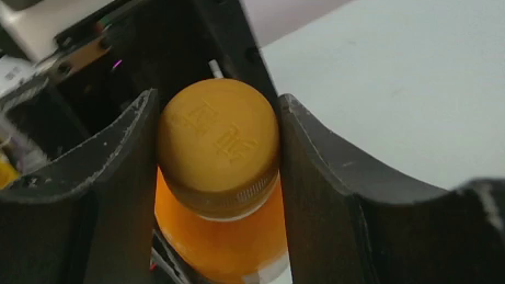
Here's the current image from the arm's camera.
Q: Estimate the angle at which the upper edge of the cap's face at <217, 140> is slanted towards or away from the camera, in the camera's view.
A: Away by 21 degrees.
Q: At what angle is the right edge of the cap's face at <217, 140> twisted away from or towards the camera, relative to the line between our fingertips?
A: Towards by 5 degrees.
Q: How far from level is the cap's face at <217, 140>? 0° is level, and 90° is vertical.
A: 21 degrees.
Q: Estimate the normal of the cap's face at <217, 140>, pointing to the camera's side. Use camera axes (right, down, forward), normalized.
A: (-0.05, -0.36, -0.93)
